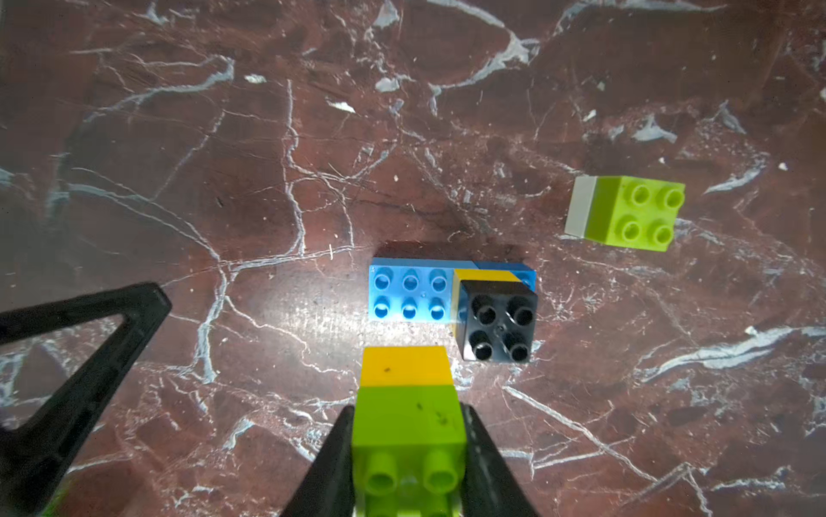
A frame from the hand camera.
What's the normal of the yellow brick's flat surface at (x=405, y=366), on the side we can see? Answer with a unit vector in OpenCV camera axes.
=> x=-0.01, y=-0.95, z=-0.31
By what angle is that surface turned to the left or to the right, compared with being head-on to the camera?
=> to the left by 2°
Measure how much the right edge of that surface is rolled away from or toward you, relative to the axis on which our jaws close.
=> toward me by 1°
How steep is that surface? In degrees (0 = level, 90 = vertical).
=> 85°
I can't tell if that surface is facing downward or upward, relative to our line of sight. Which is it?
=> upward
